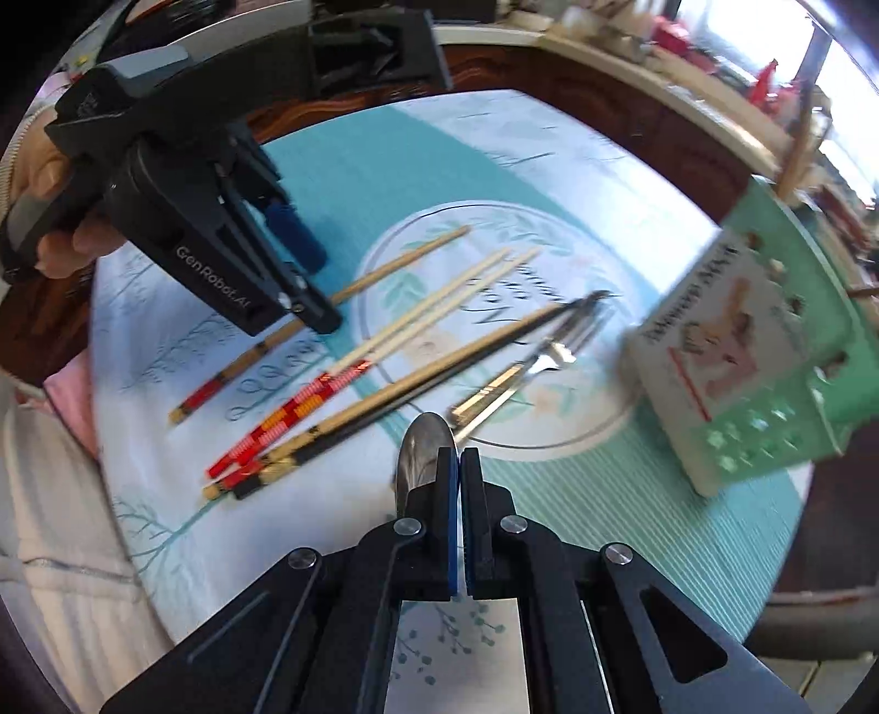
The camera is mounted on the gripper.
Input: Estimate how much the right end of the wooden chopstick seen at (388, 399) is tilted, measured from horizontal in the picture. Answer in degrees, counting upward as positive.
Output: 29
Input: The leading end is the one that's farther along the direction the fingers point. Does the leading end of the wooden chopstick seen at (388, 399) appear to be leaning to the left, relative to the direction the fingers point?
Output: No
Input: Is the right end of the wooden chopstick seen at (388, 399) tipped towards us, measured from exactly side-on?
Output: No
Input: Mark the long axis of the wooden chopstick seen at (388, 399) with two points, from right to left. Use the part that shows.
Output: (574, 299) and (206, 501)
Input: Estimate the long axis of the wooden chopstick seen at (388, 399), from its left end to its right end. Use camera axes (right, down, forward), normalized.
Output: [0.85, -0.45, 0.29]
